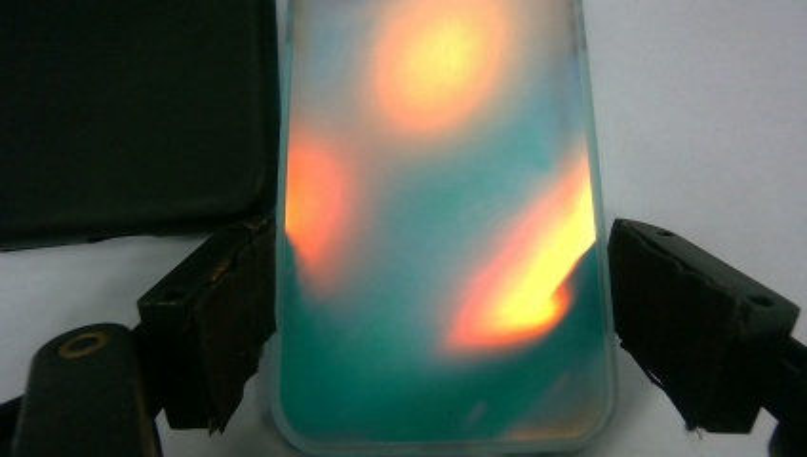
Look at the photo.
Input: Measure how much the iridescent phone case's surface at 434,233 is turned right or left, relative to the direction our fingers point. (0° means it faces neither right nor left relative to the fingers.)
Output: 0 deg
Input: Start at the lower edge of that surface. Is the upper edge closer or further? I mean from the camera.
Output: further
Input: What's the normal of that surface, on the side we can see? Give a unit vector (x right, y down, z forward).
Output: x=-0.01, y=-0.20, z=-0.98
